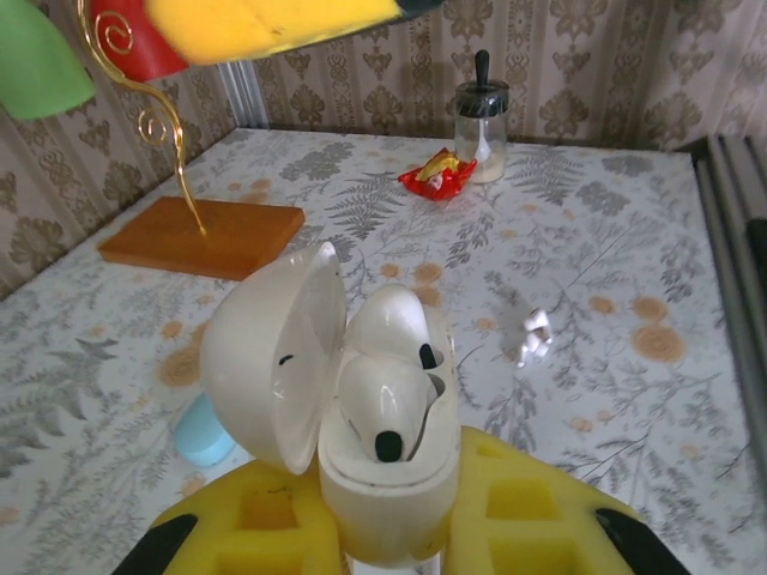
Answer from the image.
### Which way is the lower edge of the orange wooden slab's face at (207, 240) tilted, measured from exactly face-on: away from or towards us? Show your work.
Normal (right, down, forward): x=-0.11, y=-0.73, z=-0.67
Result: towards us

